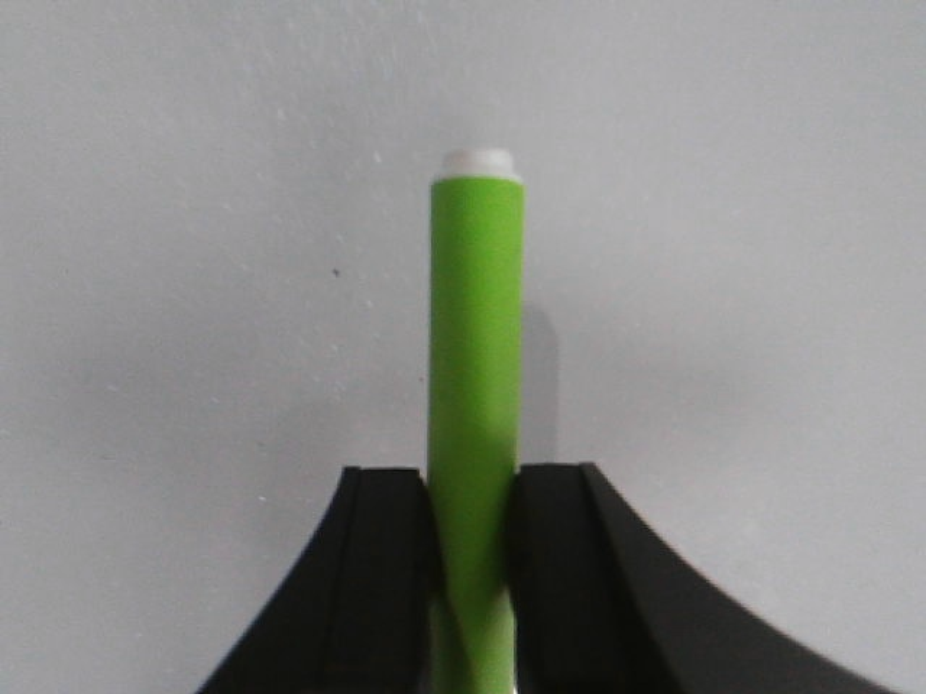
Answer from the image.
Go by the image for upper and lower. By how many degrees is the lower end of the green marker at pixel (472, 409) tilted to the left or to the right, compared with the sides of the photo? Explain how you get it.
Ends: lower (473, 693); upper (472, 149)
Result: 0 deg.
